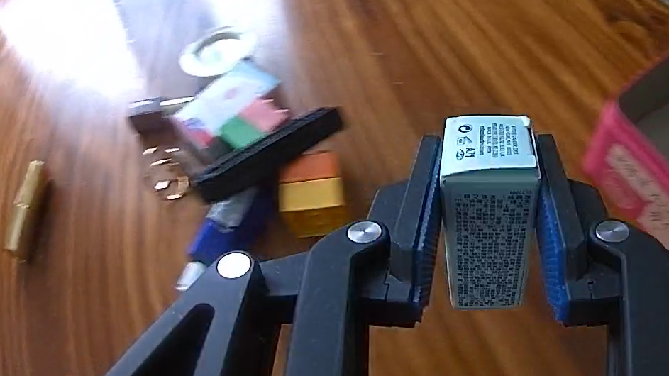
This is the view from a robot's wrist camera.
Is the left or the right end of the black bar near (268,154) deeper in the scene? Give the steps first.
Ends: left (196,198); right (340,110)
Axis, right to left (right, down, forward): [-0.78, 0.55, -0.30]
Result: right

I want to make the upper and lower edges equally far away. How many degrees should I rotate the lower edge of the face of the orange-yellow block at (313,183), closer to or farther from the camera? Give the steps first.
Normal (right, down, forward): [-0.18, -0.53, -0.83]
Result: turn it farther from the camera by 33°

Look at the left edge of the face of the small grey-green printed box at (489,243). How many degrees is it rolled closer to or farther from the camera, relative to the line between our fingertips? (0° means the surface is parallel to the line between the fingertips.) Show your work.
Normal (right, down, forward): [-0.25, 0.70, -0.67]
Line between the fingertips: [0.95, 0.06, -0.31]
Result: closer by 1°

